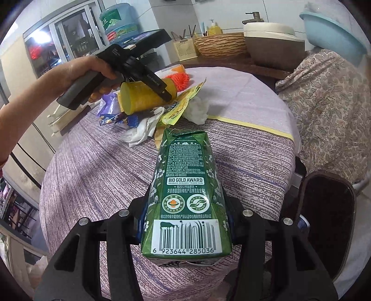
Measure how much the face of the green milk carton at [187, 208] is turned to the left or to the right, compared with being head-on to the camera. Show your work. Normal (right, down, forward): [-0.01, -0.74, -0.67]
Result: 0 degrees.
